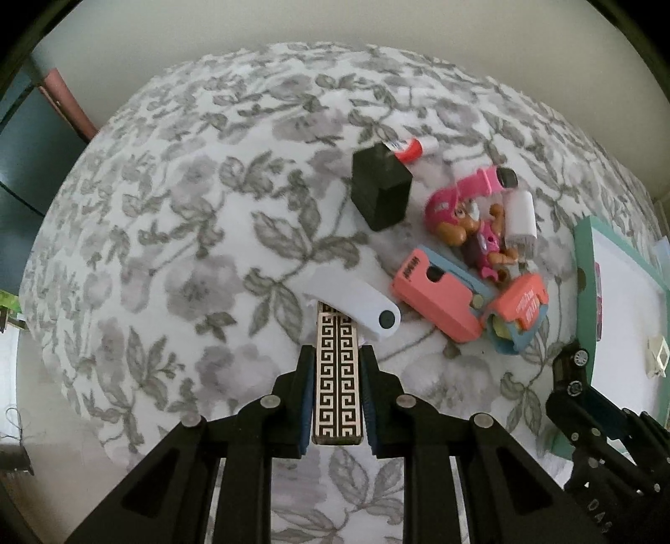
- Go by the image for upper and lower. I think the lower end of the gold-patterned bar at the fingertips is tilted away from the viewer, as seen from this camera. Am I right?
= nope
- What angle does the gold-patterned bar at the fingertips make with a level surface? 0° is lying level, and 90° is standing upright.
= 35 deg
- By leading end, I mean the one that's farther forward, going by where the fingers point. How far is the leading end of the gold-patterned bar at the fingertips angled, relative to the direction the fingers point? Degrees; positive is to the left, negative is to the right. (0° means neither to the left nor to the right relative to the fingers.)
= -1
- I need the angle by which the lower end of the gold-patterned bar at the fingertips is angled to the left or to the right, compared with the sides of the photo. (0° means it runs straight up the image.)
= 1 deg to the left
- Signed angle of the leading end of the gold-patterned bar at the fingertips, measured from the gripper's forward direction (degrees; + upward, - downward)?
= 23
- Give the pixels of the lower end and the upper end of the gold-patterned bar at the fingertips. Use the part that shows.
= (336, 445) and (337, 301)
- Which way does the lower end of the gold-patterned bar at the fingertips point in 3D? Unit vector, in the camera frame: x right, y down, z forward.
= x=-0.01, y=0.57, z=-0.82
